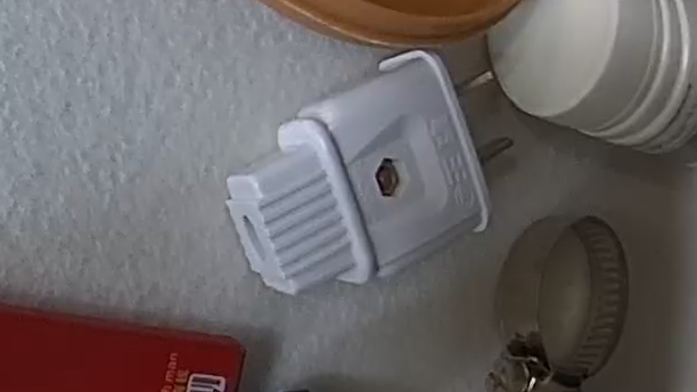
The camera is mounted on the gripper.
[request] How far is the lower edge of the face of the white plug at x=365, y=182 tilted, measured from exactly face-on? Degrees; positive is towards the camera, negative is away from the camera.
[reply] -1
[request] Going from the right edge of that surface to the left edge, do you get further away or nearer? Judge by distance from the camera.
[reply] nearer
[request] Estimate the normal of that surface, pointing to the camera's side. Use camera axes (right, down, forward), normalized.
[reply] x=0.42, y=0.03, z=-0.91
